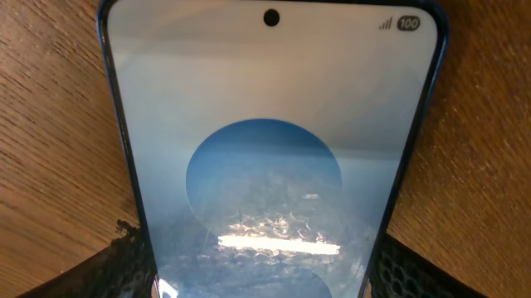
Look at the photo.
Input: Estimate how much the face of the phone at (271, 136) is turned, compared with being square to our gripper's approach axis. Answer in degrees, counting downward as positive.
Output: 1
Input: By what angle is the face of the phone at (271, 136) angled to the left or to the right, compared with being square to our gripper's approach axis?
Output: to the left by 2°
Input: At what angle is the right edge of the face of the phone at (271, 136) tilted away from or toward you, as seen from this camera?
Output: toward me by 1°
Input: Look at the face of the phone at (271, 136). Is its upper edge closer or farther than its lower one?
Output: closer
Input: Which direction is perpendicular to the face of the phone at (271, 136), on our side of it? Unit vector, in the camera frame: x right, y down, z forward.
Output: (-0.04, 0.46, -0.89)
